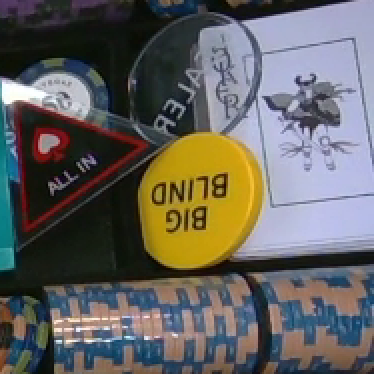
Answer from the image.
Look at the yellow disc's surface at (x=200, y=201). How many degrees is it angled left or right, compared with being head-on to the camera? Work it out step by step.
Normal (right, down, forward): x=-0.56, y=-0.15, z=-0.81
Result: left by 34 degrees
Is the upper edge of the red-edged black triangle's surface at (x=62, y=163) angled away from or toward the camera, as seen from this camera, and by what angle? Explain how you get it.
Normal (right, down, forward): x=0.14, y=-0.16, z=-0.98
Result: away from the camera by 11 degrees
